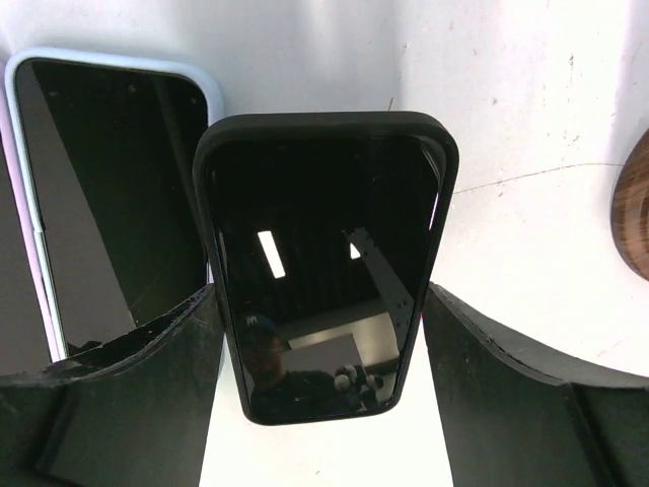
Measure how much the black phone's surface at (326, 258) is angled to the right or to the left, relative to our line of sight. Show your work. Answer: Normal (right, down, forward): x=0.09, y=0.57, z=-0.82
Result: Right by 6°
